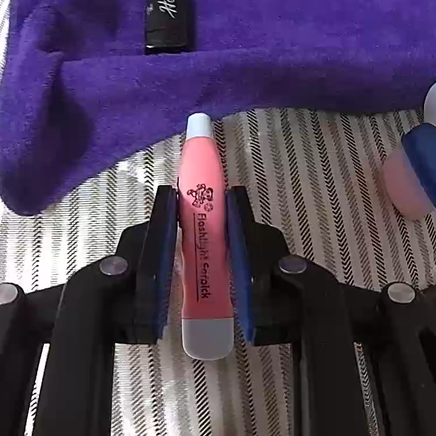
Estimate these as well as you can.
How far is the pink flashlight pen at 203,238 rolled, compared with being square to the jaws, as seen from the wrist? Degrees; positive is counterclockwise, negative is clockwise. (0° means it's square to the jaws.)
4
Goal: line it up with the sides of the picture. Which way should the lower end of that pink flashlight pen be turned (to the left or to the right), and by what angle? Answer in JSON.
{"turn": "left", "degrees": 3}
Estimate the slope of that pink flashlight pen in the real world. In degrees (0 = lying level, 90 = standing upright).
3°
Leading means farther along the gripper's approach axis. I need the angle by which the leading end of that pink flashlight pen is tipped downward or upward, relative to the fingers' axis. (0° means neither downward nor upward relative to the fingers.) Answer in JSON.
{"direction": "up", "degrees": 46}
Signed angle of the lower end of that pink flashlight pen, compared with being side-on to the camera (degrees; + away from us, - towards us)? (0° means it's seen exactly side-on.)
-9
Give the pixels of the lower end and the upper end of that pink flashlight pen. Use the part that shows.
210,361 and 197,113
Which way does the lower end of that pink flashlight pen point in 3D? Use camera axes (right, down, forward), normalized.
(0.07, 0.98, -0.19)
